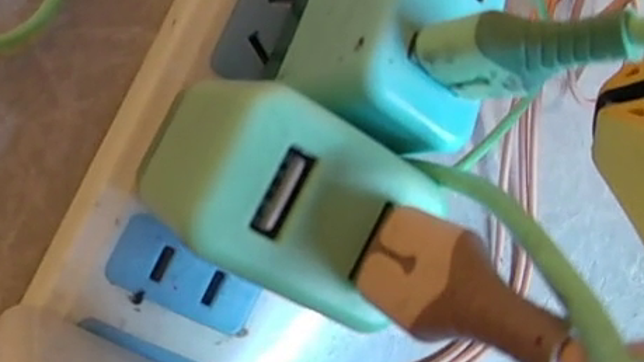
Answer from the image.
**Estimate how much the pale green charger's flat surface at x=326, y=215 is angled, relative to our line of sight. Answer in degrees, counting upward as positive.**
-6

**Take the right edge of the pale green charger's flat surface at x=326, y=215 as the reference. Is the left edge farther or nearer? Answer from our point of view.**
Nearer

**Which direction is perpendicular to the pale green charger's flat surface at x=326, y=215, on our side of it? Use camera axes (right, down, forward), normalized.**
x=0.28, y=0.04, z=-0.96

